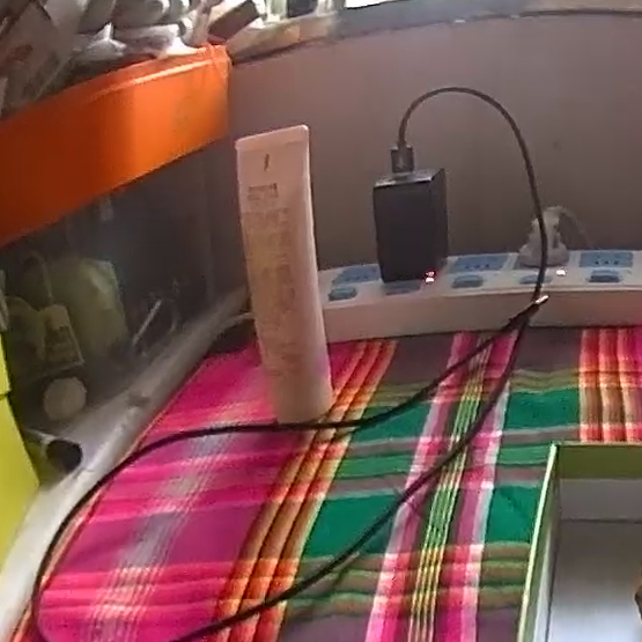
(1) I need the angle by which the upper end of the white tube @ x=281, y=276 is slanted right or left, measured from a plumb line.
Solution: right by 1°
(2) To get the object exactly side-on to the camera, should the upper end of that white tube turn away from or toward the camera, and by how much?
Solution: turn it away from the camera by 11°
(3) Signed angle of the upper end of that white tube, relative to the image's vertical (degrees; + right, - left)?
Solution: -7
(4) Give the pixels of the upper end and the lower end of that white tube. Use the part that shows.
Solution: x=269, y=131 and x=307, y=421
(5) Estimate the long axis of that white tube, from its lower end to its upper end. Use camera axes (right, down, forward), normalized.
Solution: x=-0.20, y=-0.95, z=-0.26
